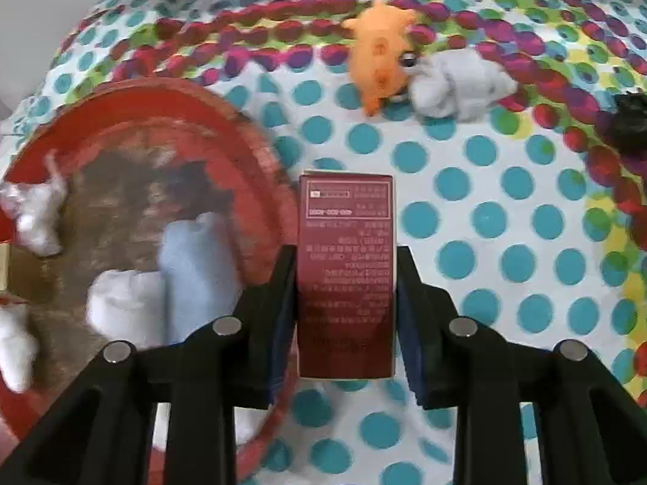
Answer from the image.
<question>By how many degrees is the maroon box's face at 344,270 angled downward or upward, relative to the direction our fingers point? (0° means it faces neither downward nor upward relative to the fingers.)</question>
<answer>Up by 36°.</answer>
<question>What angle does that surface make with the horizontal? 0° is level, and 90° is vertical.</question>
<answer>9°.</answer>
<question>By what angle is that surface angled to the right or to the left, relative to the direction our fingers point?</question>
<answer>Left by 2°.</answer>
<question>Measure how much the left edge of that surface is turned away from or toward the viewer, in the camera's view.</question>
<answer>0°.</answer>
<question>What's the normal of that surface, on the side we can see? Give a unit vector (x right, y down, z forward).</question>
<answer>[-0.06, -0.13, -0.99]</answer>
